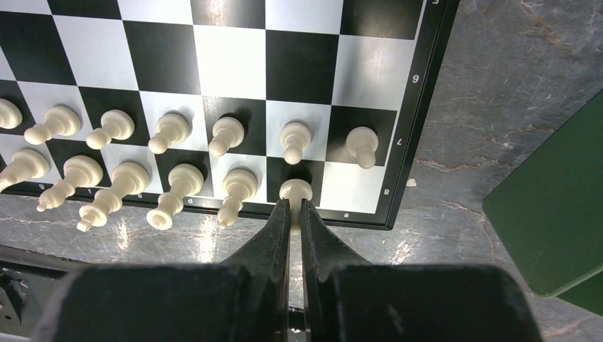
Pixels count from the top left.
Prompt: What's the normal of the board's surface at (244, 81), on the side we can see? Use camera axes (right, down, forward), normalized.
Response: (-0.07, 0.55, -0.83)

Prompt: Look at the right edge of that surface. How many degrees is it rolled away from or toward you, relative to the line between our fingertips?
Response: 5 degrees toward

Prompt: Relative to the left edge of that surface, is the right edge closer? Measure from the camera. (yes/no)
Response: yes

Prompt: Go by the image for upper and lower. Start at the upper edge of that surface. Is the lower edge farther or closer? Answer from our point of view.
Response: farther

